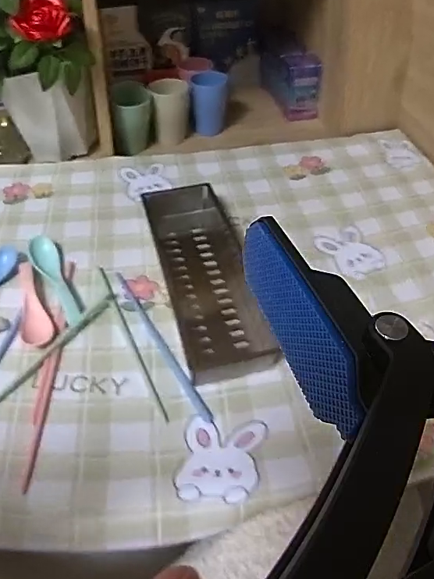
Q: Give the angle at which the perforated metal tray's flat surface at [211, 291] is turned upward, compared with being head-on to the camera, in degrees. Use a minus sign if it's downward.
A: 43
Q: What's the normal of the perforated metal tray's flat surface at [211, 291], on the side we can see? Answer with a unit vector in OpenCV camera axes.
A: x=0.05, y=-0.68, z=-0.73
